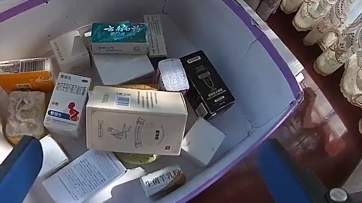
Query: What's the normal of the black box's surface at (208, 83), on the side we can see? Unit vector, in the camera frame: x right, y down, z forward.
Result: x=0.22, y=-0.38, z=-0.90
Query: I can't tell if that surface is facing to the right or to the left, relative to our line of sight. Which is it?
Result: Right.
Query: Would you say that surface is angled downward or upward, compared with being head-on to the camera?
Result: Up.
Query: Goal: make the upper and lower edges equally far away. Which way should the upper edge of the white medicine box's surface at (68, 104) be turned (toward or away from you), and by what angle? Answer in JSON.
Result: {"turn": "toward", "degrees": 22}
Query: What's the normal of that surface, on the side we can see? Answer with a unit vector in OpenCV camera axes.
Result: x=0.21, y=-0.38, z=-0.90
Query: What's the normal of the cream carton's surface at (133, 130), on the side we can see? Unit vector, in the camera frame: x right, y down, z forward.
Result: x=0.15, y=0.43, z=-0.89
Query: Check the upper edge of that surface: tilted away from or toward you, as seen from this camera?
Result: Toward.
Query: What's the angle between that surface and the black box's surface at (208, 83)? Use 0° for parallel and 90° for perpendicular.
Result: 48 degrees.
